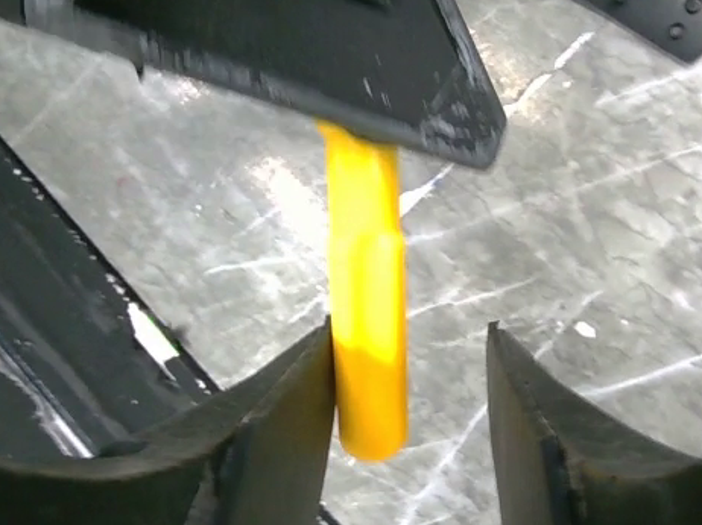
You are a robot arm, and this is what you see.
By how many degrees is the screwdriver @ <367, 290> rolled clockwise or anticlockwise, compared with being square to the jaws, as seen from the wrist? anticlockwise by 3°
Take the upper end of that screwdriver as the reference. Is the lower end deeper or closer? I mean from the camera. deeper
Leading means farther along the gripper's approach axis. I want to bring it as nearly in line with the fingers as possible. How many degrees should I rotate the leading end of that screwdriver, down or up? turn it down by 52°
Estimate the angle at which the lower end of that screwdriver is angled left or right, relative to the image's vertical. right by 4°
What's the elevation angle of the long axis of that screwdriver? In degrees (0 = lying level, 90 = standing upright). 9°
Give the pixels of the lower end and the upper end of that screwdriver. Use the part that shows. <379, 460> and <357, 122>
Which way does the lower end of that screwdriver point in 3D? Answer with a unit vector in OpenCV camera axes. x=0.07, y=0.98, z=0.19
